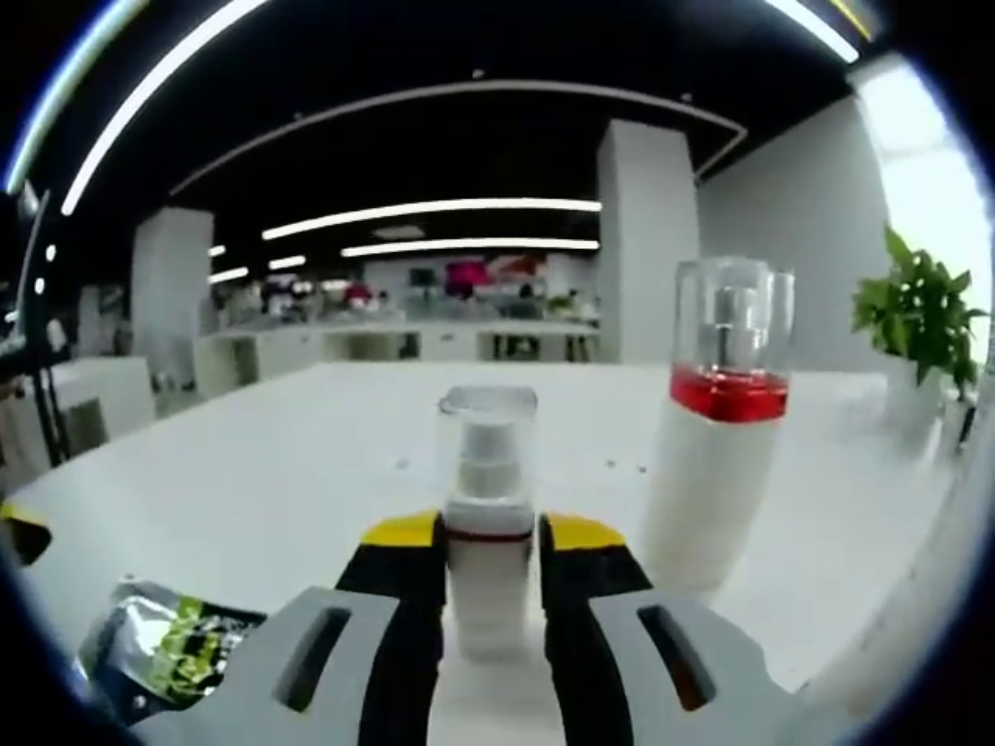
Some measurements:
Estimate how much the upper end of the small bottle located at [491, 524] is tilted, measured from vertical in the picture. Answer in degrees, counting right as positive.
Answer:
1
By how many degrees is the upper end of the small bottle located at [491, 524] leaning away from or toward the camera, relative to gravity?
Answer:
Away by 6 deg
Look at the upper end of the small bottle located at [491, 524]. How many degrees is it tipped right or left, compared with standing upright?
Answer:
Right by 1 deg
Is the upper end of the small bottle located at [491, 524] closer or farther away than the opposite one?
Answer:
Closer
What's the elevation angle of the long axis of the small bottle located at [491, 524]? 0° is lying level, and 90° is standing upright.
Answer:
84 deg
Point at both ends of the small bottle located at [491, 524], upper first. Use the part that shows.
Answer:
[494, 387] and [489, 658]
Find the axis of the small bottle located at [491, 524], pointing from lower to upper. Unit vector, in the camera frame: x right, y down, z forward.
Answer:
[0.02, -0.99, -0.10]
